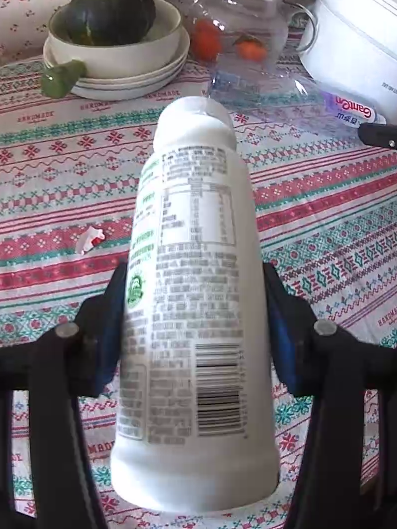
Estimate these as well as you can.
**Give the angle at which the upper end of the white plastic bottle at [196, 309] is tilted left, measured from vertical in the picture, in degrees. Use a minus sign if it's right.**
2

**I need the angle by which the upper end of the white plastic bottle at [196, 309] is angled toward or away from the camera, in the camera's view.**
25° away from the camera

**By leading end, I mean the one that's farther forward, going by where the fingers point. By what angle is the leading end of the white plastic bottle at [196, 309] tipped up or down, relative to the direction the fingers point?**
38° up

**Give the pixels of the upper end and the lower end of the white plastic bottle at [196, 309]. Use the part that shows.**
[189, 96] and [203, 514]

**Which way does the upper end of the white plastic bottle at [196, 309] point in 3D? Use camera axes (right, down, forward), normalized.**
x=-0.04, y=-0.92, z=0.39

